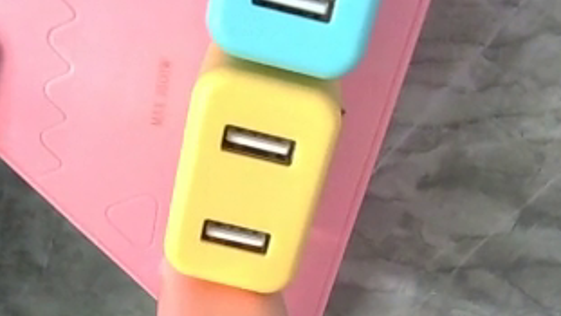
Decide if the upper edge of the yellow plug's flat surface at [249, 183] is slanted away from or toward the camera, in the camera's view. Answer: toward
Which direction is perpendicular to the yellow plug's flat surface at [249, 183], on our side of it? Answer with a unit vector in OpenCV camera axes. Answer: (-0.07, 0.36, -0.93)
